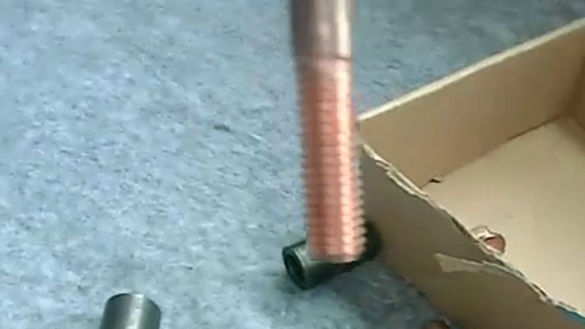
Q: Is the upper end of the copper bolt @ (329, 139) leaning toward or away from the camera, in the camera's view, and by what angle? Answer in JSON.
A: {"direction": "away", "degrees": 9}
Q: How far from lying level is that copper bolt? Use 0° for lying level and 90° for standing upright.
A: 43 degrees
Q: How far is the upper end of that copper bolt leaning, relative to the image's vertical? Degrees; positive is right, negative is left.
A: -5
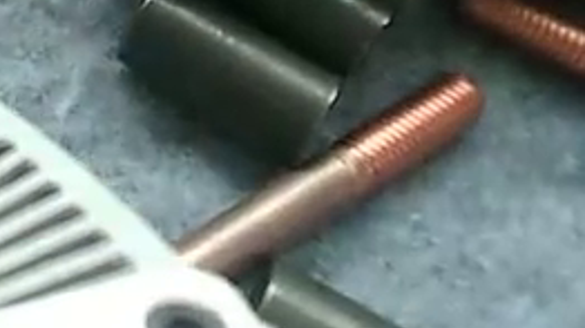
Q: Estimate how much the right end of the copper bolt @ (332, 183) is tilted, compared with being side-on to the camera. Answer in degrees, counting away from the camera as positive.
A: 25
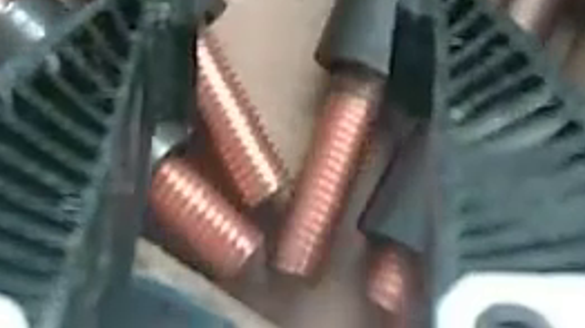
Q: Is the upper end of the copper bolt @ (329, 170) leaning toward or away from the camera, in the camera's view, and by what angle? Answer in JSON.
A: {"direction": "away", "degrees": 4}
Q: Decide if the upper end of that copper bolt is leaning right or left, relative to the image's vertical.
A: right
